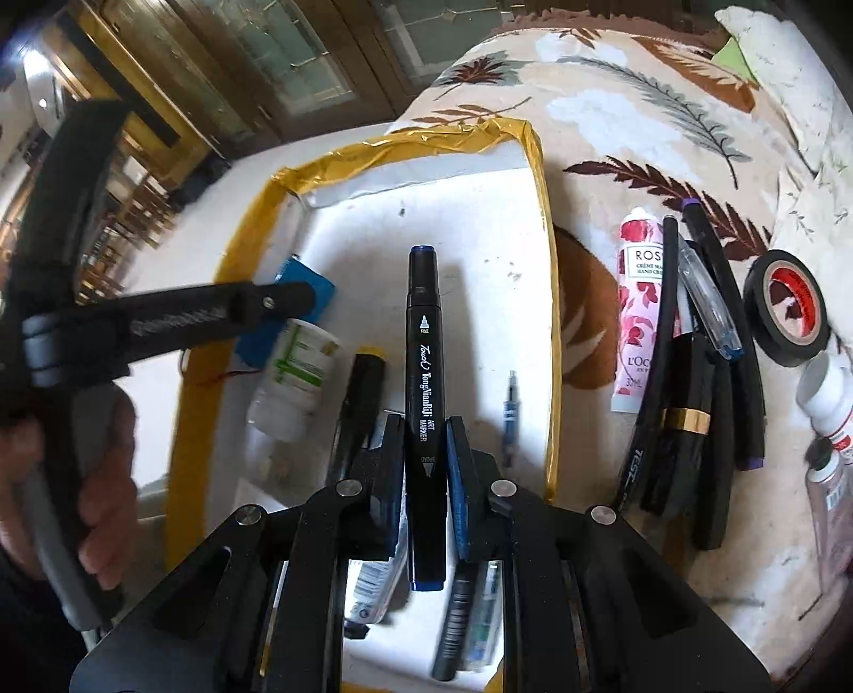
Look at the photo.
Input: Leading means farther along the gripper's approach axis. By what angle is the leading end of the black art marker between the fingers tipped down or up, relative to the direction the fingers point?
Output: Up by 50°.
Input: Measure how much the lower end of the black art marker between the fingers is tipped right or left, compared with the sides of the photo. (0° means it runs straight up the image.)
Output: Right by 1°.
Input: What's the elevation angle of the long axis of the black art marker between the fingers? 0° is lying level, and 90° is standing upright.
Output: 3°.
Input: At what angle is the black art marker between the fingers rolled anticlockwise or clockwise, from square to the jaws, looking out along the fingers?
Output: Anticlockwise by 1°.
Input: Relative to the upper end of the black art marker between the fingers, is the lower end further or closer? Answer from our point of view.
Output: Closer.
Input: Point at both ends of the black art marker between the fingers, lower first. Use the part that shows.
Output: (427, 591) and (424, 245)
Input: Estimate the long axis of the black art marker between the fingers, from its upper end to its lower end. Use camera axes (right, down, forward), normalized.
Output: [0.01, 0.90, -0.44]
